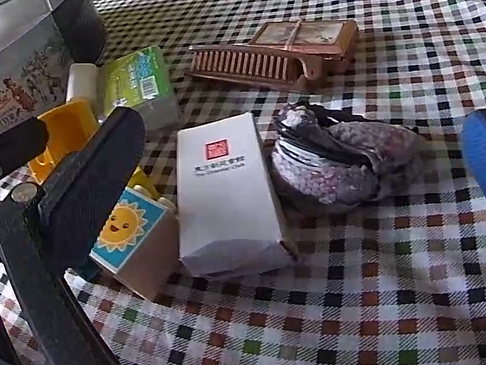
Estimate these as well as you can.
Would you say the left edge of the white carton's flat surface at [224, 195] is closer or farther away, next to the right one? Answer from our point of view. Farther away.
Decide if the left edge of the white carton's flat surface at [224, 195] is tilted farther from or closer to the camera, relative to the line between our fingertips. Farther.
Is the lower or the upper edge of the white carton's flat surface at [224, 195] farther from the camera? Upper.
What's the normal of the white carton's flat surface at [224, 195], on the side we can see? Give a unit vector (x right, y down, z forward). (-0.25, -0.60, -0.76)
